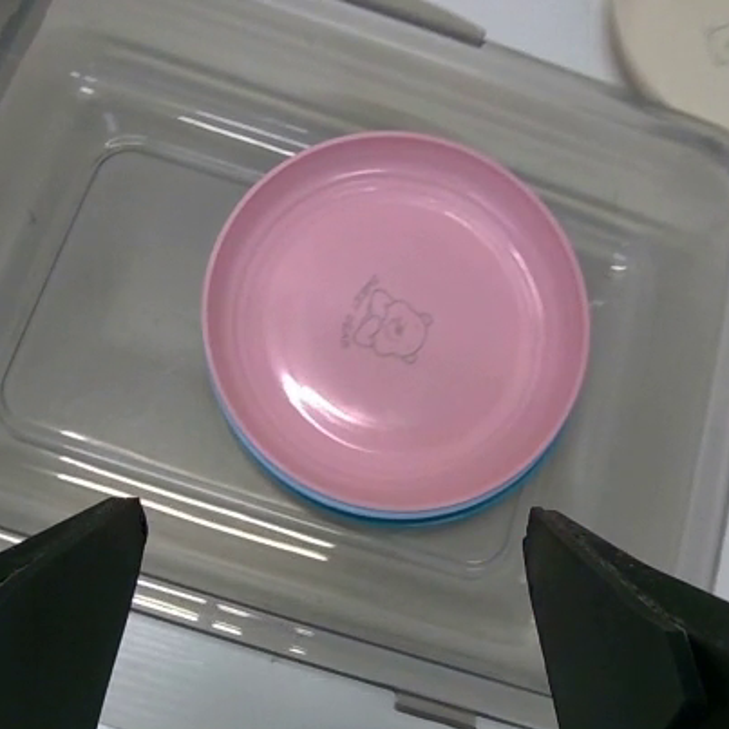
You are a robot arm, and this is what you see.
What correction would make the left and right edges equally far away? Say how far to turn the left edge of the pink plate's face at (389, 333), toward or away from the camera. turn it away from the camera by 8 degrees
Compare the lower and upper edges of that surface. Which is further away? the upper edge
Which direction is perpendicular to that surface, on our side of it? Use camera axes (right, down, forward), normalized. x=0.10, y=-0.24, z=-0.97
